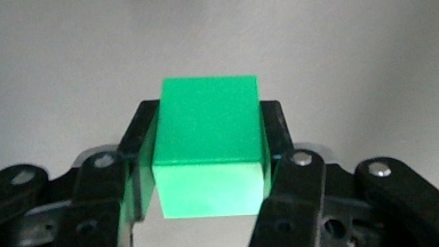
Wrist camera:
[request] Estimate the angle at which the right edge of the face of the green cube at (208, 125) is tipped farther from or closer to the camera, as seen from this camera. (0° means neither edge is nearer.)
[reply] closer to the camera by 3°
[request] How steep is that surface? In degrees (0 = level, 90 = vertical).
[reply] 83°
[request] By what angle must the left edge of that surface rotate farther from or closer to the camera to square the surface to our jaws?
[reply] turn it farther from the camera by 2°
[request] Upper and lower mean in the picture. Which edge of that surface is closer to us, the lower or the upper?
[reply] the lower edge
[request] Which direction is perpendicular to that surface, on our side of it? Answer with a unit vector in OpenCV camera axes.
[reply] x=-0.02, y=-0.60, z=-0.80
